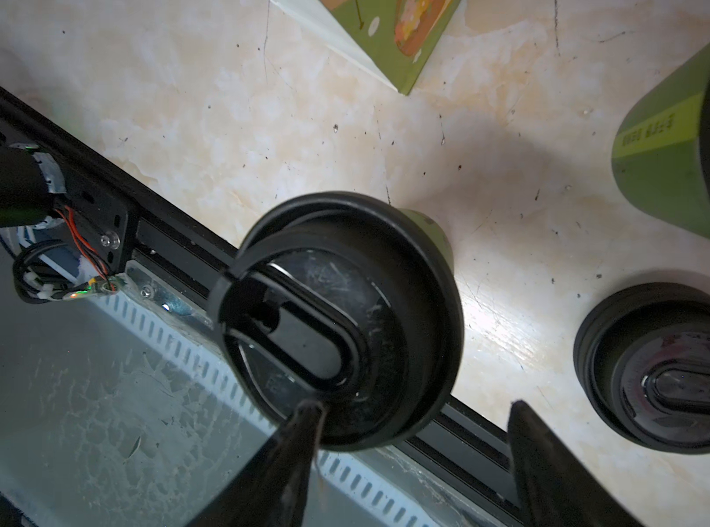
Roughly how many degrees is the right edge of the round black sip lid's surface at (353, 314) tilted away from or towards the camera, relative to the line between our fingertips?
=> 13 degrees towards the camera.
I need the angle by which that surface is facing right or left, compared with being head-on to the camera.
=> 24 degrees left.
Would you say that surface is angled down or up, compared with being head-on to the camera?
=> Down.
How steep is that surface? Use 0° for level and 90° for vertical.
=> 2 degrees.
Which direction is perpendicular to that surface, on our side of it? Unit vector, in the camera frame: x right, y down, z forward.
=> x=-0.38, y=0.24, z=-0.89
